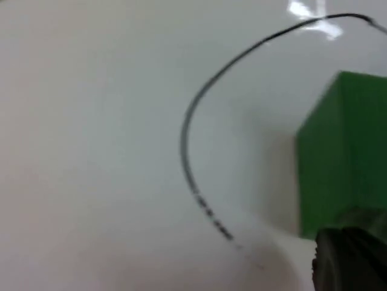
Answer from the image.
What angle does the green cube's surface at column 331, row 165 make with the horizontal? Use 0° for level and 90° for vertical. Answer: 90°
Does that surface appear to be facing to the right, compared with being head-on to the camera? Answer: no
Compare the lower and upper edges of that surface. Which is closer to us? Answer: lower
